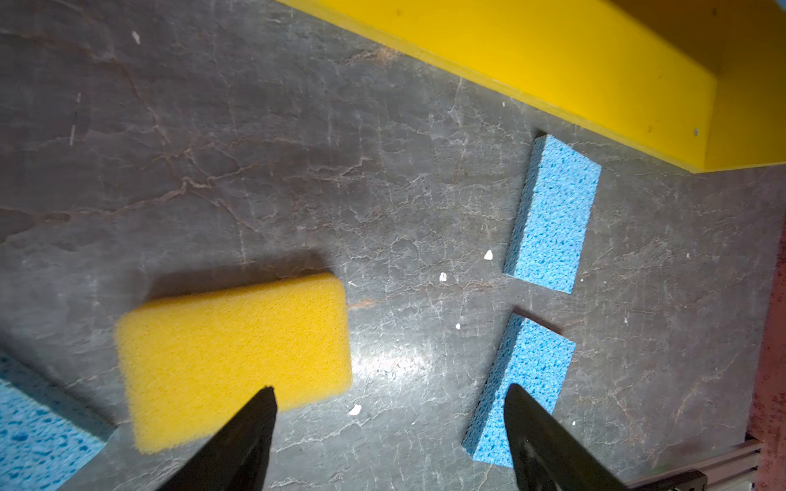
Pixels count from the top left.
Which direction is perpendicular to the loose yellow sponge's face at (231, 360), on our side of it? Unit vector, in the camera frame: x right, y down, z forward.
(0.38, 0.06, -0.92)
